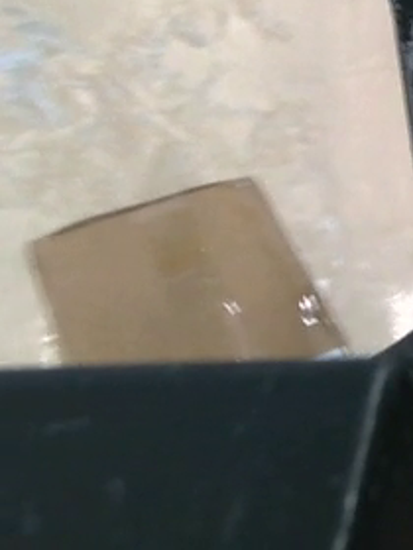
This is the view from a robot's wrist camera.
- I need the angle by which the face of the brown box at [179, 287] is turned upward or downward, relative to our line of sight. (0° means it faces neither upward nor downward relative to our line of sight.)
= up by 24°
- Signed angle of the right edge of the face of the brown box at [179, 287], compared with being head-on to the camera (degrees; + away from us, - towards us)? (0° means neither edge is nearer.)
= 1
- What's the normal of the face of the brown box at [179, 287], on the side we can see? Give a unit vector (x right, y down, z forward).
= [0.03, -0.42, -0.91]
